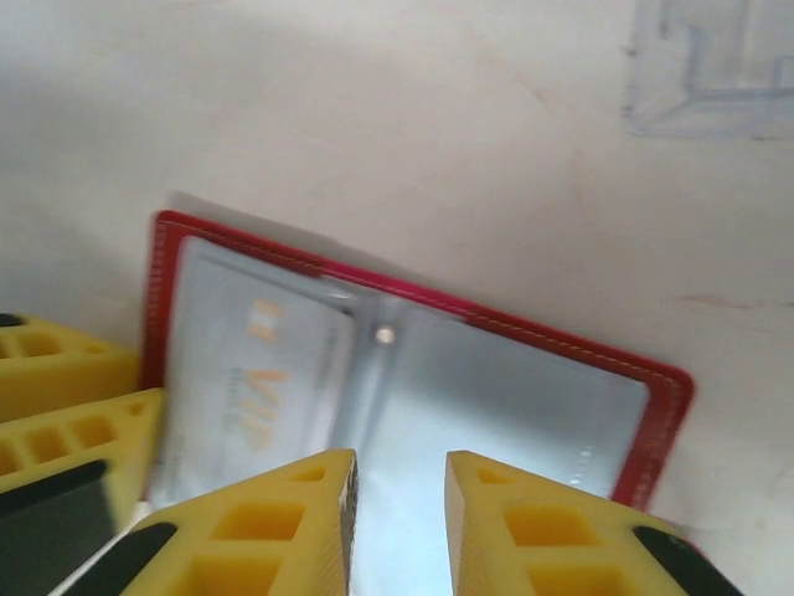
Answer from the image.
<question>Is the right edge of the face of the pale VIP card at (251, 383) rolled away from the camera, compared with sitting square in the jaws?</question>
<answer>no</answer>
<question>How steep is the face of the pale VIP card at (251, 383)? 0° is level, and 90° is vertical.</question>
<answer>2 degrees</answer>
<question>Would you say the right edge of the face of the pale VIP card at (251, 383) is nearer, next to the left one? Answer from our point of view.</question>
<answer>yes</answer>
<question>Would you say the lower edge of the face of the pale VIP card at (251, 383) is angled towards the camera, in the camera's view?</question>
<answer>no</answer>
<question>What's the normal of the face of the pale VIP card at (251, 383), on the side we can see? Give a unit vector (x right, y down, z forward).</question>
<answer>x=-0.30, y=0.10, z=-0.95</answer>
